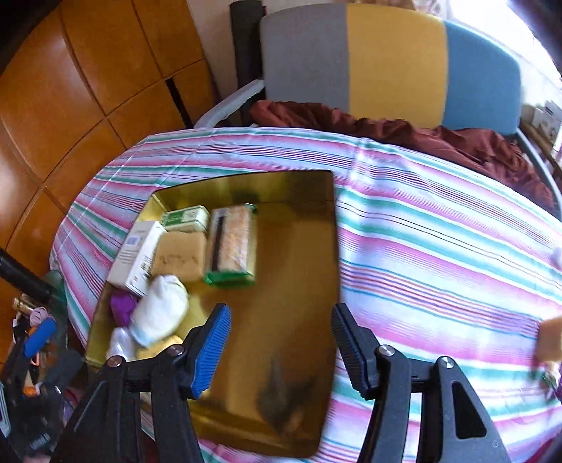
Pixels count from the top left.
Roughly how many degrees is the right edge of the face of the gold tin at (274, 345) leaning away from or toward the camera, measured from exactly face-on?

12 deg toward

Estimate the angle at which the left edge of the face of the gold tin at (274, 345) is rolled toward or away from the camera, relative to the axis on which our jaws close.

11 deg away

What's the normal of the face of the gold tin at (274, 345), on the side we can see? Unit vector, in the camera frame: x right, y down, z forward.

(-0.18, -0.59, -0.79)

